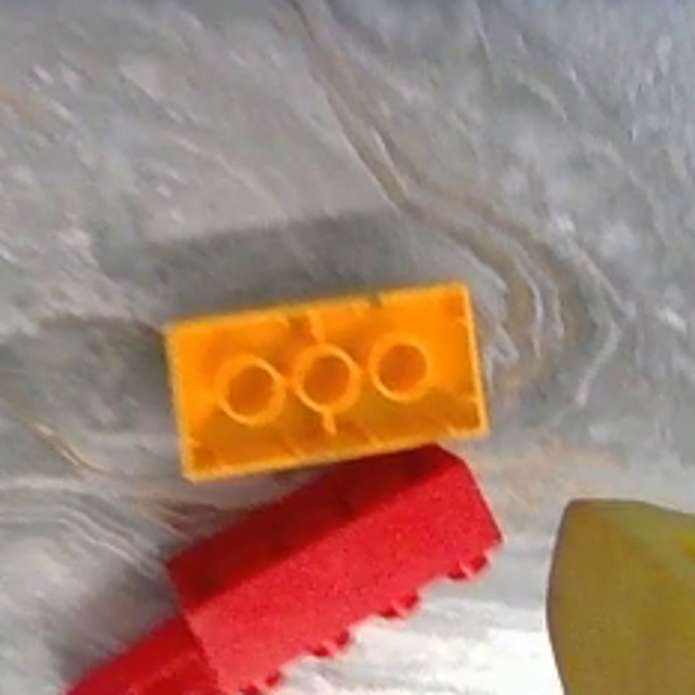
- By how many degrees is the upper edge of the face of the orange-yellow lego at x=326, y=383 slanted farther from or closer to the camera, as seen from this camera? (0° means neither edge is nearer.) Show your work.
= Normal (right, down, forward): [0.24, 0.07, -0.97]
Result: closer by 6 degrees
